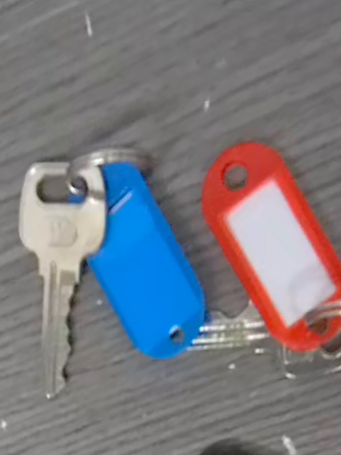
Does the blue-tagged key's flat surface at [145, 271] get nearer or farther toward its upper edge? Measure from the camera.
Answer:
farther
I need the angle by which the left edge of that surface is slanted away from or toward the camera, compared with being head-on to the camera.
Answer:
19° away
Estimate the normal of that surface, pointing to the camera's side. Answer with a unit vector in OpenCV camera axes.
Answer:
x=-0.30, y=-0.21, z=-0.93
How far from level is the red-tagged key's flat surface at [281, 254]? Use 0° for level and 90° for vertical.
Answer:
2°
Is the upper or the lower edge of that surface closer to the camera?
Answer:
lower
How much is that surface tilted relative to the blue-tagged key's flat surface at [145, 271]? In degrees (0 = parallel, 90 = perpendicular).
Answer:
6°
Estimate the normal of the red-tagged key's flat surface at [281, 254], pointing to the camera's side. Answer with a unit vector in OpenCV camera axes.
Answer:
x=-0.21, y=-0.25, z=-0.94
